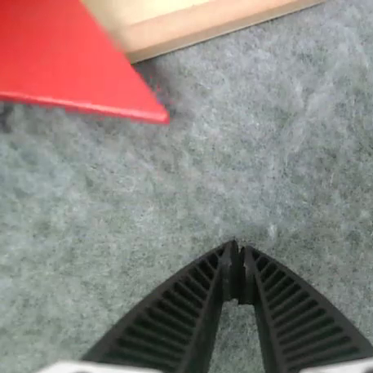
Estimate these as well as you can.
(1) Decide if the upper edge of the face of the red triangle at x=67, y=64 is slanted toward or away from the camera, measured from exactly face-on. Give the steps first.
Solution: Normal (right, down, forward): [0.02, -0.29, -0.96]
Result: Away from the camera
